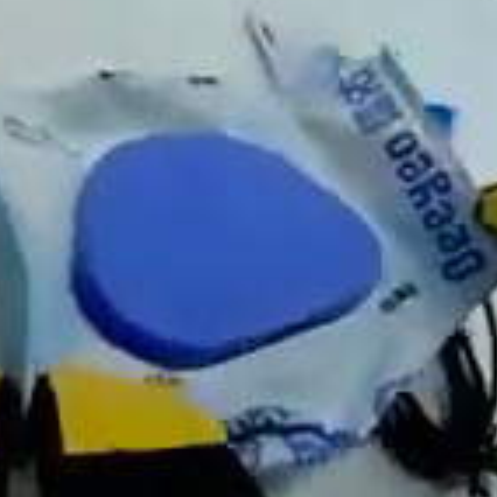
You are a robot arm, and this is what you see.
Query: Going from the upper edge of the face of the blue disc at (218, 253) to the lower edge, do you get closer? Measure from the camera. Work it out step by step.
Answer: Normal (right, down, forward): (0.53, -0.52, -0.67)
Result: Yep
